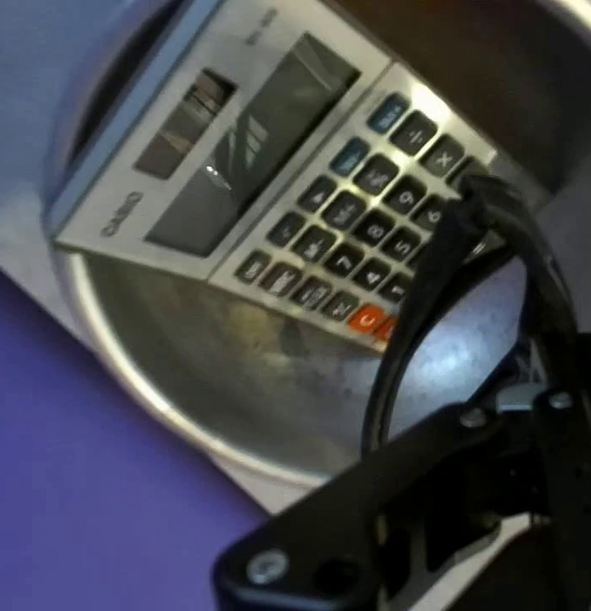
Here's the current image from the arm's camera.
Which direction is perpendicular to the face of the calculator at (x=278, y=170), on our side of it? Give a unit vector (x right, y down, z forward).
[0.24, 0.74, -0.63]
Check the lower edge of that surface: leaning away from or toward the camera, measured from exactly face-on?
Away.
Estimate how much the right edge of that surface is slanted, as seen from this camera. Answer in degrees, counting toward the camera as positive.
-15
